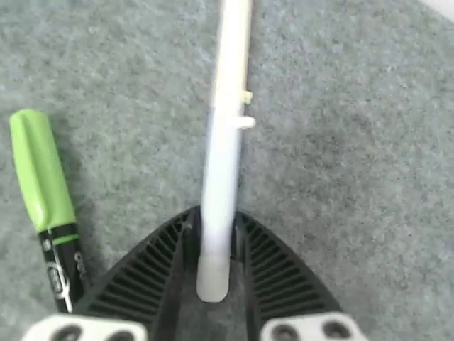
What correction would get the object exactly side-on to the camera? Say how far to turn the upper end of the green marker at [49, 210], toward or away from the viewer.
Turn it 5 degrees toward the viewer.
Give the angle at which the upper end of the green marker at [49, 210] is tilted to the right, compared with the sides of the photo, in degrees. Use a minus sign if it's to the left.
-16
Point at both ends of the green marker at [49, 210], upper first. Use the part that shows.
[21, 110] and [78, 309]
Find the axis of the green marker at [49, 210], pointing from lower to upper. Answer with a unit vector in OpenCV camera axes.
(-0.29, -0.95, 0.04)
